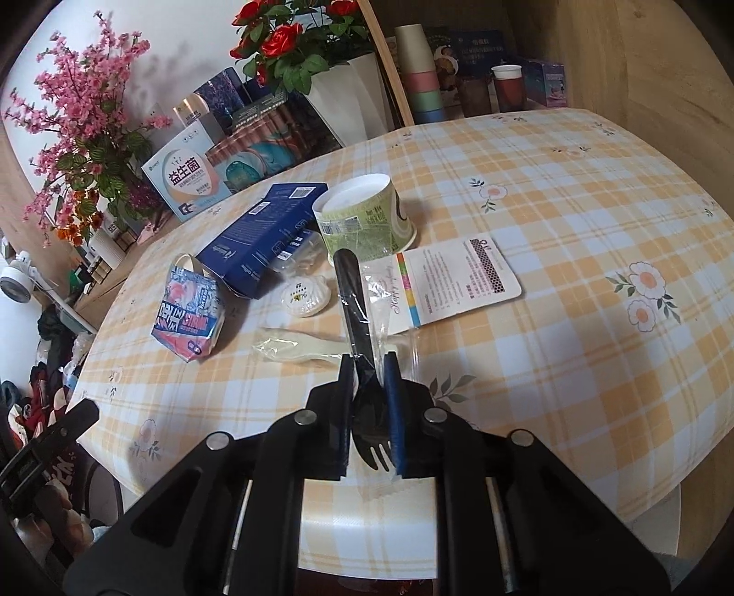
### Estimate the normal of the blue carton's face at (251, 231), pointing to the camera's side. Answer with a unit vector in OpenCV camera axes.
x=-0.33, y=-0.66, z=-0.68

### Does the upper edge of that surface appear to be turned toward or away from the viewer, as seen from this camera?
Away from the viewer

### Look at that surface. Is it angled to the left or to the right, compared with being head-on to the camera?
To the left

